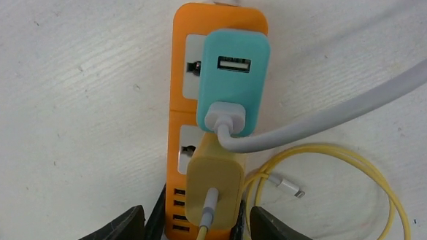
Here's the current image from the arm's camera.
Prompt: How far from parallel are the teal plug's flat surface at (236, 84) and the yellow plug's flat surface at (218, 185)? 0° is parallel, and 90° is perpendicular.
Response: 2 deg

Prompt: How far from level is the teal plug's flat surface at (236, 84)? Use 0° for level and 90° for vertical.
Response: 1 deg

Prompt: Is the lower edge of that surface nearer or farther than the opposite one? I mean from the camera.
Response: Farther

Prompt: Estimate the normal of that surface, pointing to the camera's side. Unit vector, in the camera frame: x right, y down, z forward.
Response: (-0.12, 0.28, -0.95)

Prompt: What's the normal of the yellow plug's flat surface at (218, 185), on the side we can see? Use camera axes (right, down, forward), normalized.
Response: (-0.09, 0.29, -0.95)

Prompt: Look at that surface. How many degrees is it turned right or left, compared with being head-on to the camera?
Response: 5 deg left

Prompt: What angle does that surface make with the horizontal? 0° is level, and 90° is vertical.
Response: 1 deg

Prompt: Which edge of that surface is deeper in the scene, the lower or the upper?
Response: The lower edge

